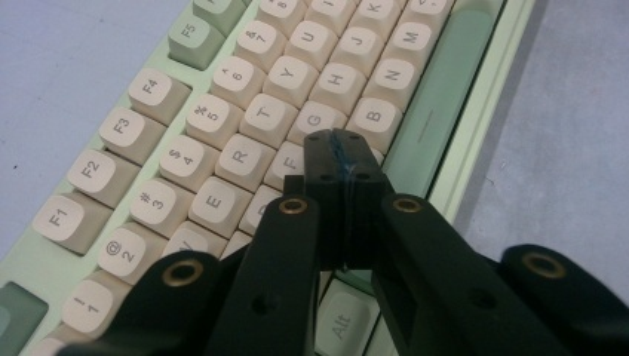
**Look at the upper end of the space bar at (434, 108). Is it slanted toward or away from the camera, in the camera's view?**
away from the camera

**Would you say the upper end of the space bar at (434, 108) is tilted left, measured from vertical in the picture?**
no

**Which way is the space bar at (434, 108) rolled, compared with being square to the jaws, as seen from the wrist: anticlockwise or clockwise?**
clockwise

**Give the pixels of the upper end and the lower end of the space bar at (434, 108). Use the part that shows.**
(475, 9) and (400, 192)

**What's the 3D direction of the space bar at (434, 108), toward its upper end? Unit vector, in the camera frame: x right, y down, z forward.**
[0.43, -0.86, 0.25]

